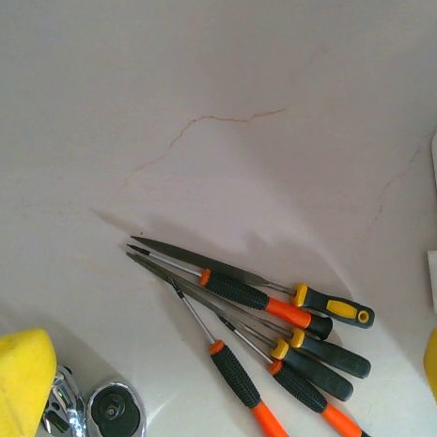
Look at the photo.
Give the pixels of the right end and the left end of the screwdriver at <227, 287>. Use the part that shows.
<331, 330> and <128, 245>
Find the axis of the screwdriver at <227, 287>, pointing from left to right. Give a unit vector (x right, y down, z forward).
(0.91, 0.41, 0.10)
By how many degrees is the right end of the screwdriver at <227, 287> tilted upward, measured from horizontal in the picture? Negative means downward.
-23
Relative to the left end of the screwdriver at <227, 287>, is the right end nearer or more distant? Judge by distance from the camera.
More distant.
